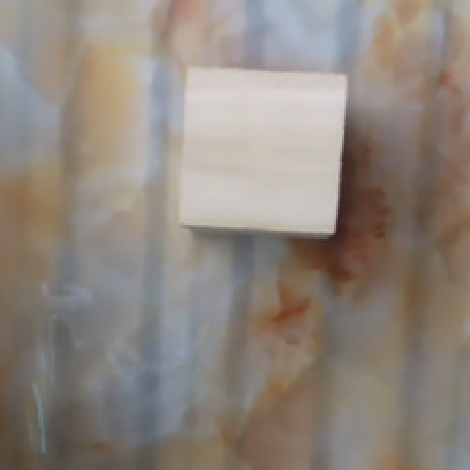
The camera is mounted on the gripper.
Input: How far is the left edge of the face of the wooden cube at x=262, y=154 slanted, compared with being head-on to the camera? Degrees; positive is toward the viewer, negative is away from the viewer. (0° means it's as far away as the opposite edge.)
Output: -1
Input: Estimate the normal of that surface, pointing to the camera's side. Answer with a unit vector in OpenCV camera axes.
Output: (-0.04, -0.03, -1.00)
